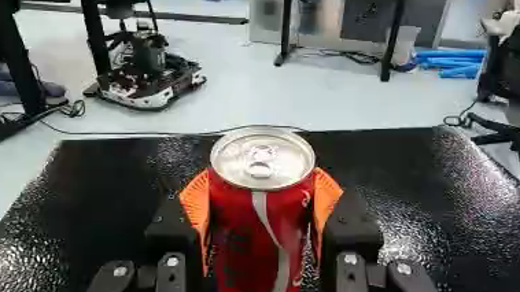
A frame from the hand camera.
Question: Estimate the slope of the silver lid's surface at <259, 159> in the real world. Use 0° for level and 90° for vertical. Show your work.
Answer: Normal (right, down, forward): [0.03, -0.83, -0.56]
Up: [0.04, -0.81, -0.58]
Result: 1 deg

